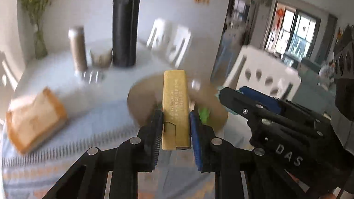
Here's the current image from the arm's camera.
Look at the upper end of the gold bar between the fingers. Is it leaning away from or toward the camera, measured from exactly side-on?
Away from the camera
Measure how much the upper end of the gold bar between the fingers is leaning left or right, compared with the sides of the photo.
Left by 2°
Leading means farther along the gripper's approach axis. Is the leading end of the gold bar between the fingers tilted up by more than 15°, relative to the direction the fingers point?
Yes
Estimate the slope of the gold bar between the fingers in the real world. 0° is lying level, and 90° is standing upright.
21°
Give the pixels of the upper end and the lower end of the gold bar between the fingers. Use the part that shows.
(174, 70) and (177, 149)
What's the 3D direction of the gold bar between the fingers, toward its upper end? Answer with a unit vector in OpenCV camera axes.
(-0.03, -0.88, 0.48)
